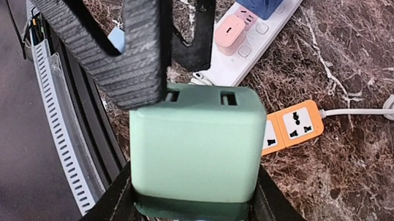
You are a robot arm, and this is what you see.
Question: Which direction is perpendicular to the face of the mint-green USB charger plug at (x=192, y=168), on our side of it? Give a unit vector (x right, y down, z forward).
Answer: x=-0.05, y=0.36, z=-0.93

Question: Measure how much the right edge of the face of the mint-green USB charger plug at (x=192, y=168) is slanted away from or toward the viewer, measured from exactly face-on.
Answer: 5° toward

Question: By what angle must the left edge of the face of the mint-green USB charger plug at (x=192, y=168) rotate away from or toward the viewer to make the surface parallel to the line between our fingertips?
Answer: Turn it 3° toward the viewer

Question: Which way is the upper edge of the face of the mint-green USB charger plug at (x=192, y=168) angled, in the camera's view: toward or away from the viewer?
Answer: Toward

